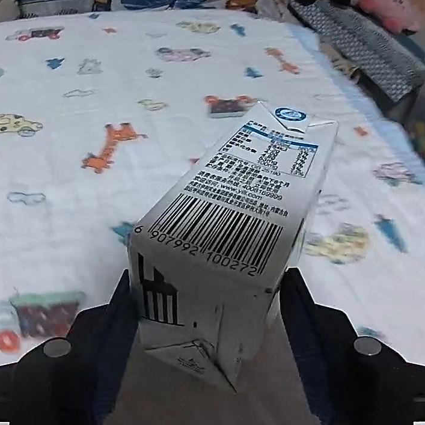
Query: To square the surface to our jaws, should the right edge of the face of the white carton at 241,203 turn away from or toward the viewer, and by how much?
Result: turn it toward the viewer by 4 deg
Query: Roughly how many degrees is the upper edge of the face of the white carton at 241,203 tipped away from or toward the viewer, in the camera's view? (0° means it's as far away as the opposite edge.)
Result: away by 46 deg
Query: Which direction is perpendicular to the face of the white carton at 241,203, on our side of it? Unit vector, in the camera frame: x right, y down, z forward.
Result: x=0.10, y=-0.70, z=-0.71
